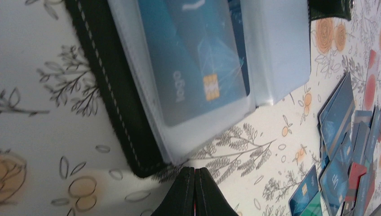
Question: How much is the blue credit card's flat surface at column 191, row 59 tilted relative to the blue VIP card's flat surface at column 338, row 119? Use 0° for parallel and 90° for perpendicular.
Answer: 2 degrees

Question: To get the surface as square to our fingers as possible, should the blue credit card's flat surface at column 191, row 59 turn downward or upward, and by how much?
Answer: Turn it 14 degrees downward

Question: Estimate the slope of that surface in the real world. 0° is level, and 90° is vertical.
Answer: 2 degrees

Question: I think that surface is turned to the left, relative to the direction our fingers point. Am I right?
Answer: No

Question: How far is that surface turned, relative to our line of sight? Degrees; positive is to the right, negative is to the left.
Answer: 36

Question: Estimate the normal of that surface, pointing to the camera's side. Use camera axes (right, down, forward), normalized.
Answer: x=0.58, y=0.14, z=-0.80

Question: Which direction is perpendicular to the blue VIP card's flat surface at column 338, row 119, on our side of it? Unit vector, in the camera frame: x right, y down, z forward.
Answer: x=0.58, y=0.11, z=-0.80

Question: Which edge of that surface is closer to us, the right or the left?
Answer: The left edge

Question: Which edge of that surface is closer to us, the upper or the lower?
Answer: The upper edge

